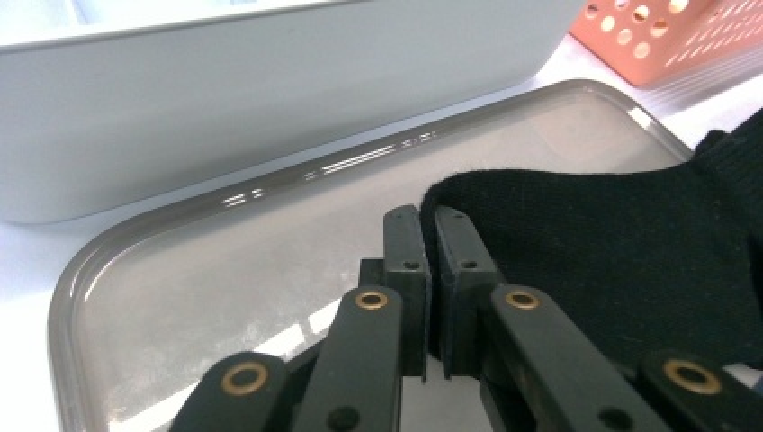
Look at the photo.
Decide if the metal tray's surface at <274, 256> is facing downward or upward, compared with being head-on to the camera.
upward
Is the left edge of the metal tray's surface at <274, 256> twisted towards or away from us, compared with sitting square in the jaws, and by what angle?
9° towards us
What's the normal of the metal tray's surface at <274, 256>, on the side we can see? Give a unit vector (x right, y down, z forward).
(0.16, -0.53, -0.83)
